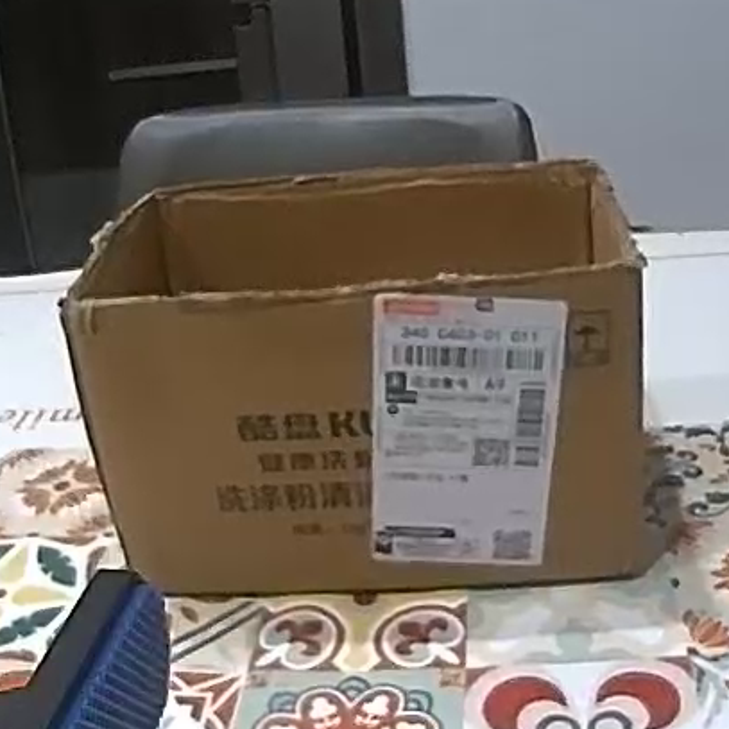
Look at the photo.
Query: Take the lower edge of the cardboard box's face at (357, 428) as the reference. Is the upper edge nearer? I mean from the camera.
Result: Yep
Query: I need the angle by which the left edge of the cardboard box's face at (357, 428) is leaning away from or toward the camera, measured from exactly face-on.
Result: Away by 6°
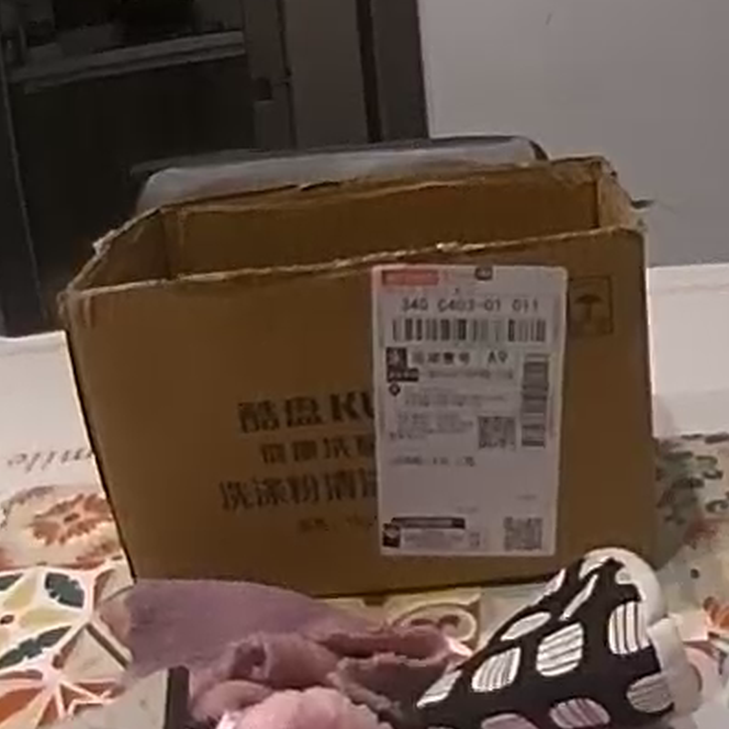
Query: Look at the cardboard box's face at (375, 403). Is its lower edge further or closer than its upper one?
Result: Further
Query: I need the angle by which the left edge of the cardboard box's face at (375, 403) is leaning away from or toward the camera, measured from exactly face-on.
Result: Away by 5°
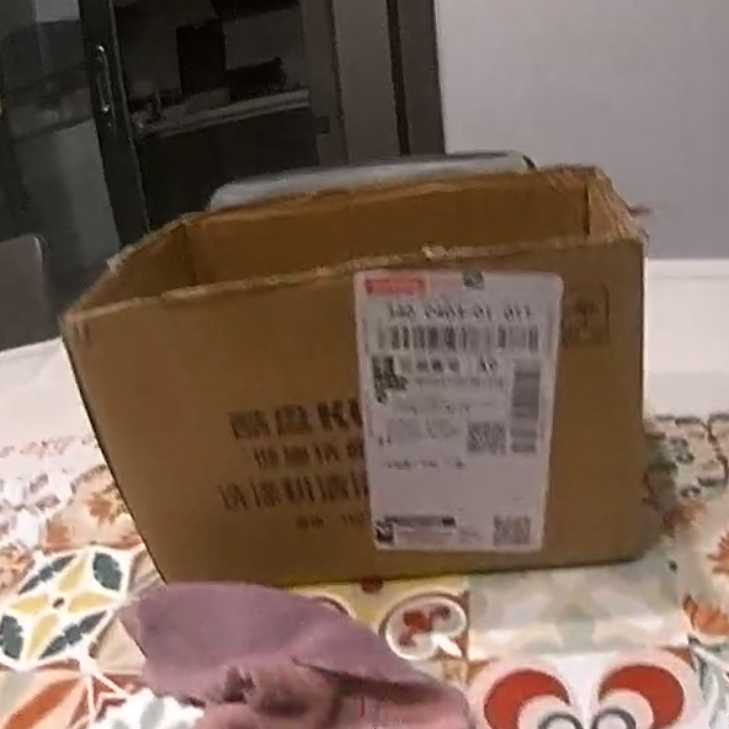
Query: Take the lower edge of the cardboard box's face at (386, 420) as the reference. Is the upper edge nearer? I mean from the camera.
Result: Yep
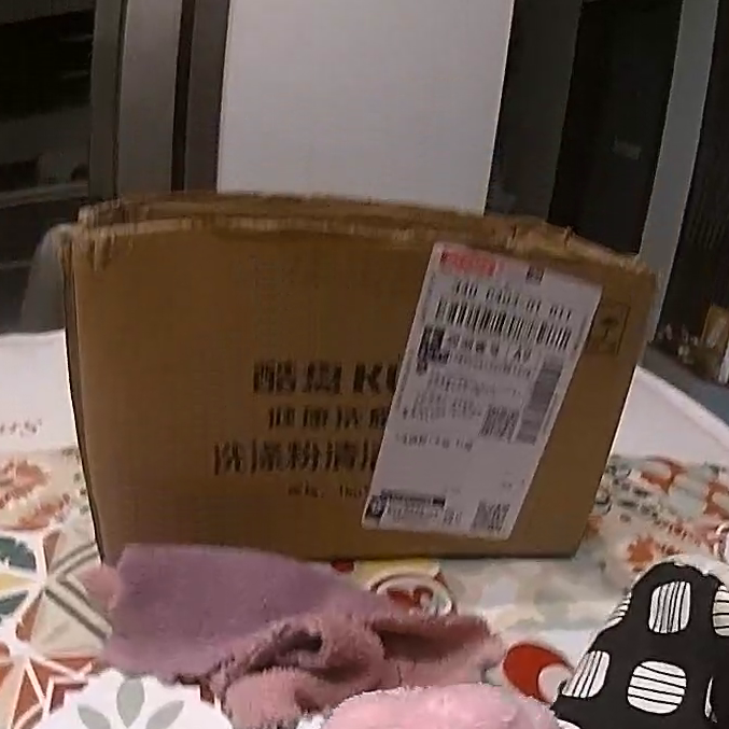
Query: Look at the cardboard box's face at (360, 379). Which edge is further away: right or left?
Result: Right
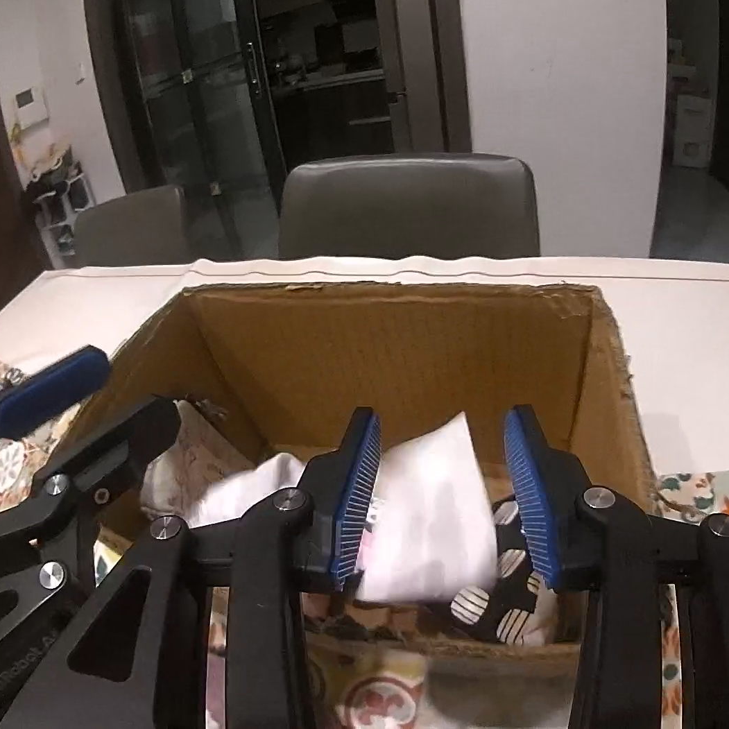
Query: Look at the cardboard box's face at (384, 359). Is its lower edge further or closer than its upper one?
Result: Further
